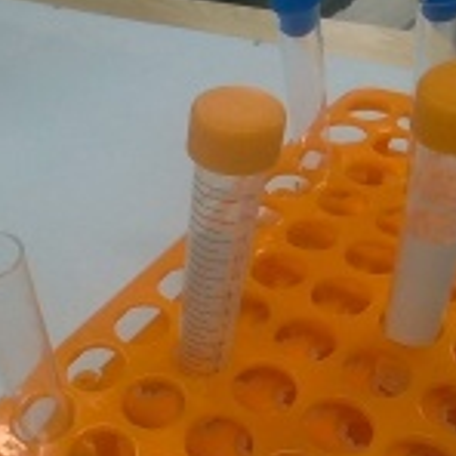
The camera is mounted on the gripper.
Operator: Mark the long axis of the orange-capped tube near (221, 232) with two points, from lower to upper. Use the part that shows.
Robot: (199, 373) and (243, 86)
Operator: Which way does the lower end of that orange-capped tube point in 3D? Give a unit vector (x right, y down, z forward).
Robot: [-0.12, 0.75, 0.65]
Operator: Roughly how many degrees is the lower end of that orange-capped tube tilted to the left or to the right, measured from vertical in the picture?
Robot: left by 9°
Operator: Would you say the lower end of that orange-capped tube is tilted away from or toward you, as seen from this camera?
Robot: away
